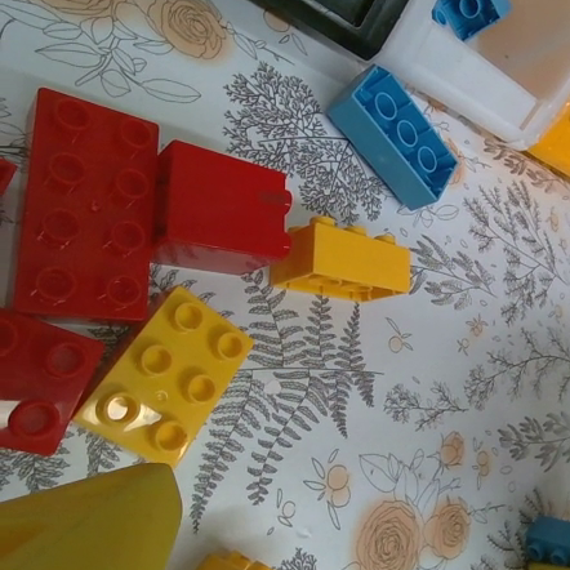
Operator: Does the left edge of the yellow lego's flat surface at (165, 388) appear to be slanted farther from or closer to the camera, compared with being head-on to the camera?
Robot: Closer to the camera
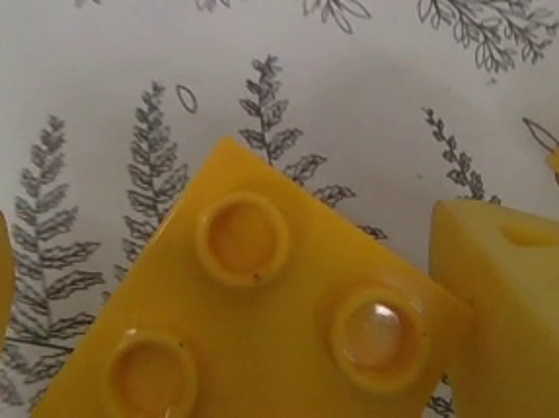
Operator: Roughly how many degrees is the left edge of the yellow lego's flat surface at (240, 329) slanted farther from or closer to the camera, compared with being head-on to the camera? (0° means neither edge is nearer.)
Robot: Farther from the camera by 6 degrees
